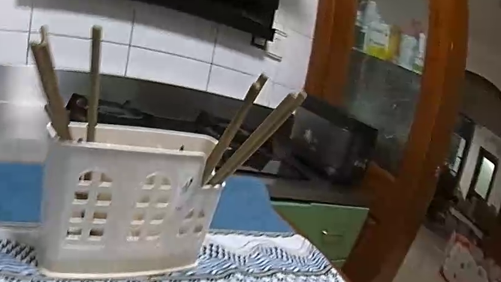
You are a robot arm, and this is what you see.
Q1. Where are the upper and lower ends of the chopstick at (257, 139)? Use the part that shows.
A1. (302, 90) and (209, 187)

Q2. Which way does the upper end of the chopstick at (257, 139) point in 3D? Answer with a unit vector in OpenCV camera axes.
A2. x=0.62, y=-0.60, z=-0.50

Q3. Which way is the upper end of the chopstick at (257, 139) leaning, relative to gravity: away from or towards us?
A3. towards

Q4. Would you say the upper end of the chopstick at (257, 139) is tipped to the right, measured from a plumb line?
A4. yes

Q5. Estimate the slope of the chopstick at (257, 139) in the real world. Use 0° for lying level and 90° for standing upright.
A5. 59 deg

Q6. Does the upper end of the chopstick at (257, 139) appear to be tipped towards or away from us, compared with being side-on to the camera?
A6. towards

